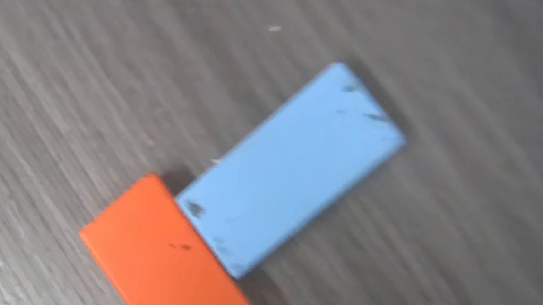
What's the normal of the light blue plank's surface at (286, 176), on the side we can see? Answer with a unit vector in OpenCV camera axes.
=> (0.08, -0.18, -0.98)
